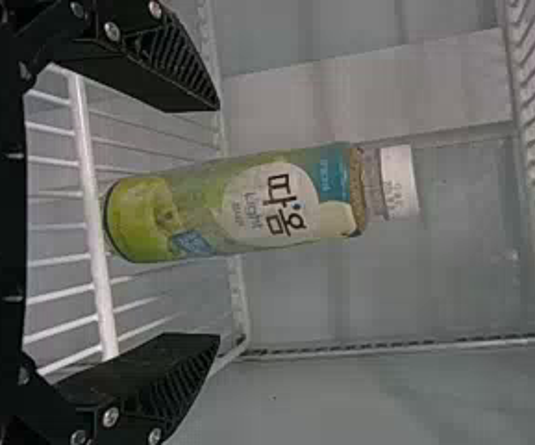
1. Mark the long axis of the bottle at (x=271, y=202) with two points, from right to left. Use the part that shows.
(x=414, y=175) and (x=106, y=234)
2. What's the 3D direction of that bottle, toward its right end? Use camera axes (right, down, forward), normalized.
(0.92, -0.18, -0.34)
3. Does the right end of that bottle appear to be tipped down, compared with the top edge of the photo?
nope
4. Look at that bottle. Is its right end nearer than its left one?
yep
